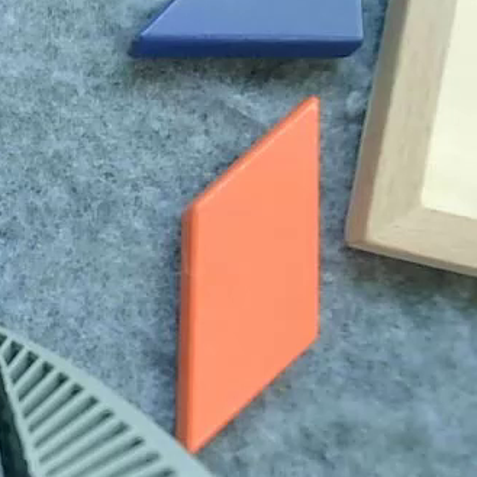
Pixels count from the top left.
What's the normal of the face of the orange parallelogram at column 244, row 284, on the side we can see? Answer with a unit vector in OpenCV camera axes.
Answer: x=0.35, y=-0.07, z=-0.94
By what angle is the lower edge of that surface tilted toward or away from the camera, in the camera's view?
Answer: 0°.
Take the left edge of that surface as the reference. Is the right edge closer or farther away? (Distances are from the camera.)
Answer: Farther away.
